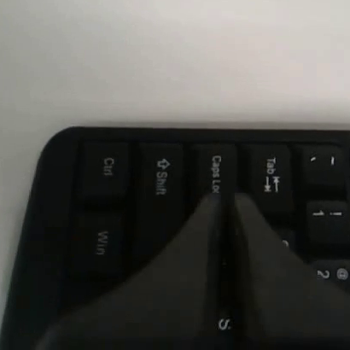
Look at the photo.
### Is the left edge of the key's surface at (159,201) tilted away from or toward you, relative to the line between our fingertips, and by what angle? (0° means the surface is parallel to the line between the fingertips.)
2° toward

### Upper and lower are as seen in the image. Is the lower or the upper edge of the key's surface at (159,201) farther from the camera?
upper

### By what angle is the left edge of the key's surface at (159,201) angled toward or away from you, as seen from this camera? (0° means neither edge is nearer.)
4° away

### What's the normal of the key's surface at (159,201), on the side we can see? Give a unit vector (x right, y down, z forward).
[-0.04, -0.22, -0.97]

